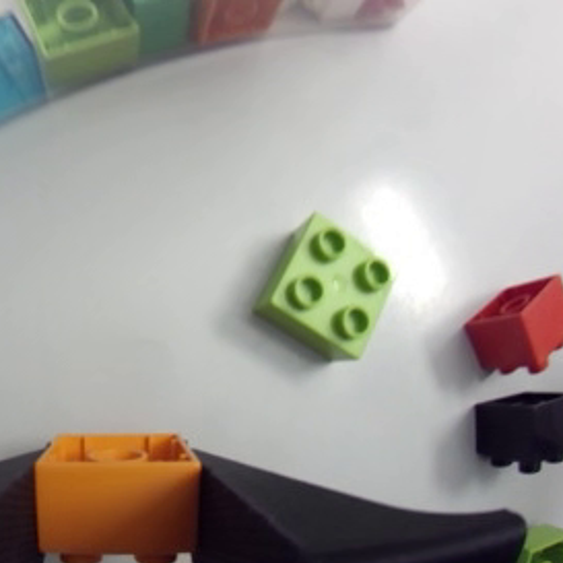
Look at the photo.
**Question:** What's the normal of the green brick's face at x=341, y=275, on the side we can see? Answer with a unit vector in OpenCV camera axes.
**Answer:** (0.34, -0.16, -0.93)

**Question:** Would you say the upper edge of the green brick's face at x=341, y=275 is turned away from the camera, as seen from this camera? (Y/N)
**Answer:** Y

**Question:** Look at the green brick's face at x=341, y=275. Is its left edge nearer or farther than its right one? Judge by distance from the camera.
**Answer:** Nearer.

